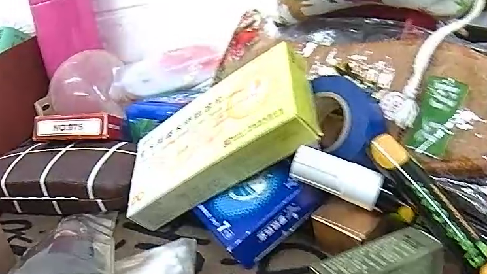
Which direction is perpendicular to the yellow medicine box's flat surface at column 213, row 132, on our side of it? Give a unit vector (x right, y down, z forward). (-0.64, -0.55, -0.54)
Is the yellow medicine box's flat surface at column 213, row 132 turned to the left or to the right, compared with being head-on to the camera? left
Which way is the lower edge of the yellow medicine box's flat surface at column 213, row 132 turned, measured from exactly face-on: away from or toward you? toward
